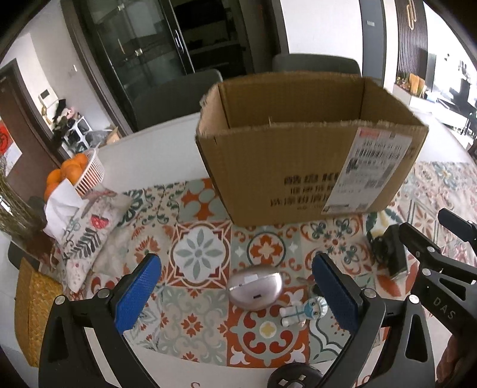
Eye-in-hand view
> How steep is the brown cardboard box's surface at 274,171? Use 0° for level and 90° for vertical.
89°
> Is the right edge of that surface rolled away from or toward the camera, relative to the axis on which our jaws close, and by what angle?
Toward the camera by 2°
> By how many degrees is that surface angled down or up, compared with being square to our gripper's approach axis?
Down by 40°
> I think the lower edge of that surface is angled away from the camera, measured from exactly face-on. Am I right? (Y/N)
Y
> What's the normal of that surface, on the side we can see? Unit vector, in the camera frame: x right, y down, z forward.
(-0.03, 0.80, -0.60)
